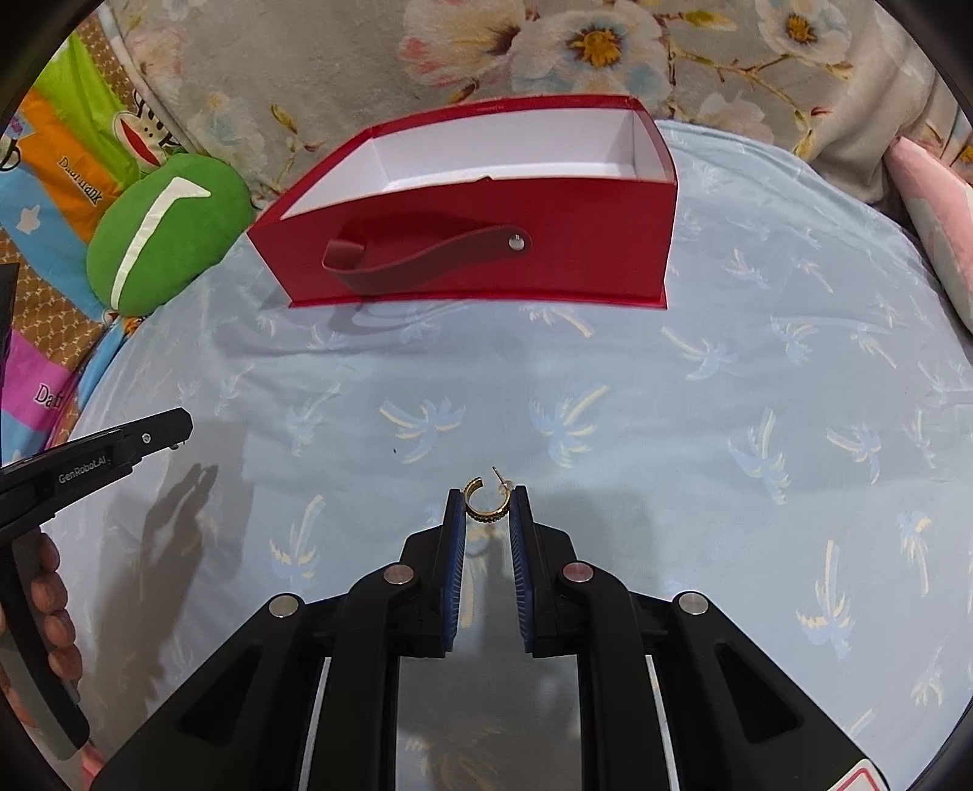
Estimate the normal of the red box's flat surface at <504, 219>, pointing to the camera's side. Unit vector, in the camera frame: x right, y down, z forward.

[-0.22, 0.83, -0.51]

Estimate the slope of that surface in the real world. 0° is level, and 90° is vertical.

85 degrees

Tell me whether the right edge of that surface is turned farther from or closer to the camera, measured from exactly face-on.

Closer

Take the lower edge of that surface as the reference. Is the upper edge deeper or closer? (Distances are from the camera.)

Closer

